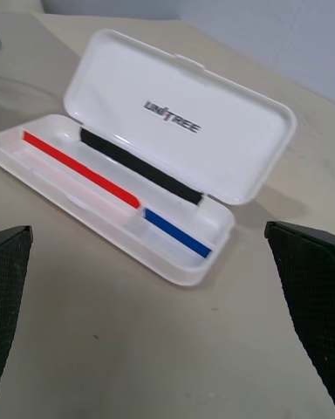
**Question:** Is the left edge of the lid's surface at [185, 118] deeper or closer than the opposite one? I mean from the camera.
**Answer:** deeper

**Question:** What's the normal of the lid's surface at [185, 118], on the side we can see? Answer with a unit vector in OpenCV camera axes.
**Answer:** x=-0.28, y=0.09, z=-0.96

